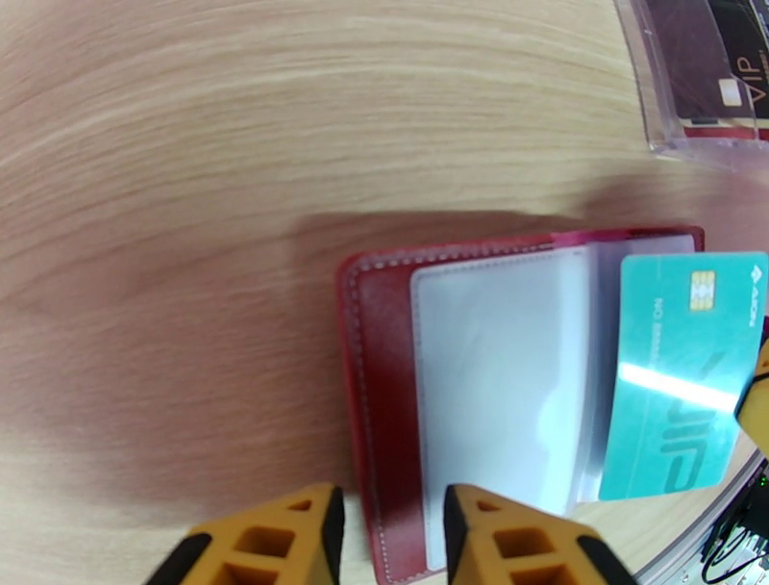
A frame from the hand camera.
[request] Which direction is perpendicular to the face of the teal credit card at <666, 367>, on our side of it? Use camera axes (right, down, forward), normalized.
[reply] x=-0.34, y=0.23, z=-0.91
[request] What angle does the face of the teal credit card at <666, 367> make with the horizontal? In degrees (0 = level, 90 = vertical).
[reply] 37°
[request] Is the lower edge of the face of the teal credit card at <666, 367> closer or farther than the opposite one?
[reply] farther
